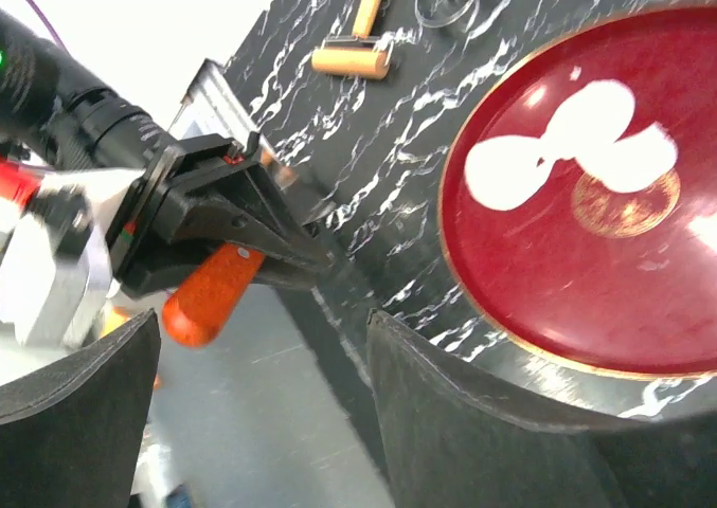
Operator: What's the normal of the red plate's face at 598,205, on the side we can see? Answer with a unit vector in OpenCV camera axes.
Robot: (-0.52, -0.11, -0.85)
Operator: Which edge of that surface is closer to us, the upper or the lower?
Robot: lower
